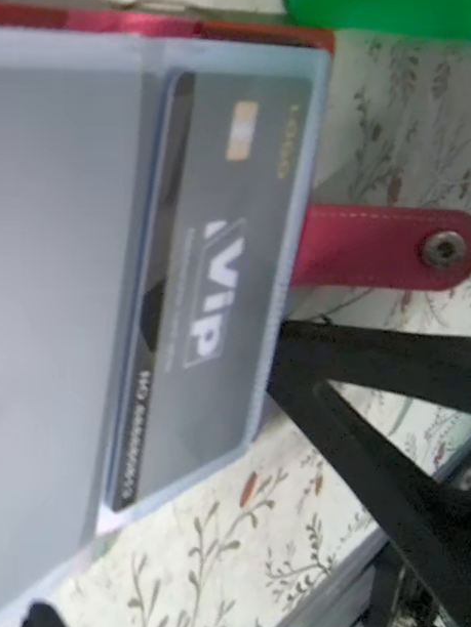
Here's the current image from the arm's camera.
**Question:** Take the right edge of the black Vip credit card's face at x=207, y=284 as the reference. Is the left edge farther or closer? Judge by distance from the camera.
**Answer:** Closer.

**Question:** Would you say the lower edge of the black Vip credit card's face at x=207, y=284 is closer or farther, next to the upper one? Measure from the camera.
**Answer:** Farther.

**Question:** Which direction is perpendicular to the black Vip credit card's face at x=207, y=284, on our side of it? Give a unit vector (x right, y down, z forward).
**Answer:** (0.89, 0.29, -0.36)

